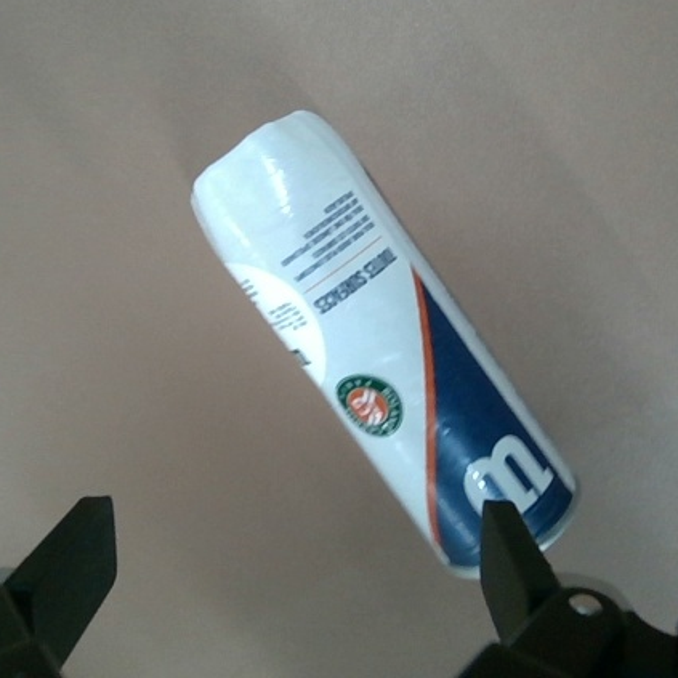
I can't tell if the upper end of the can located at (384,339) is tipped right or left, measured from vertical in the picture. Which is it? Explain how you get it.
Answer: Ends: upper (246,137); lower (532,555)
Result: left
